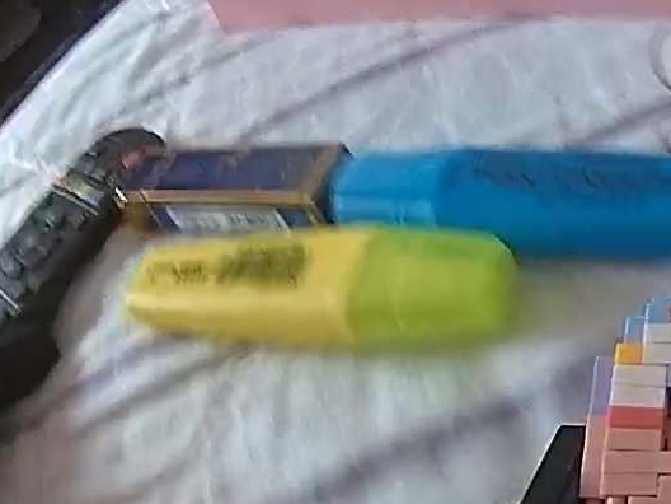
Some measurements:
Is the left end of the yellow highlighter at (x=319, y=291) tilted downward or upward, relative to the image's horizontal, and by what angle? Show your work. Ends: left (x=123, y=290); right (x=519, y=290)
Result: 0 degrees
